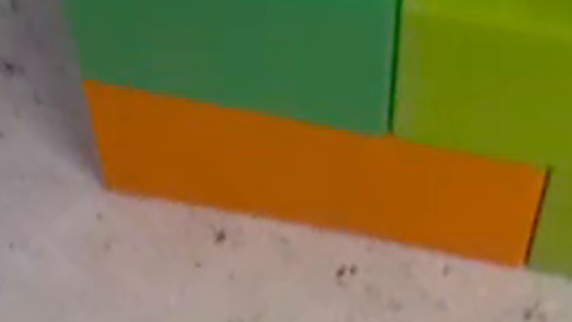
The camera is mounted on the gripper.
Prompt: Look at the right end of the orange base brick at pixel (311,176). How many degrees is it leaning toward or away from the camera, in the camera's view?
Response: Toward the camera by 6 degrees

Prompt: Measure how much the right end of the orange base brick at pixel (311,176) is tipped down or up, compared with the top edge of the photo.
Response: Down by 11 degrees

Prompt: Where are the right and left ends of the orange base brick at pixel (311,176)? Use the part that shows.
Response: (537,222) and (82,130)

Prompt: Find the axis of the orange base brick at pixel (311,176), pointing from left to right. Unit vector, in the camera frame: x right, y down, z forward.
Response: [0.98, 0.17, -0.13]

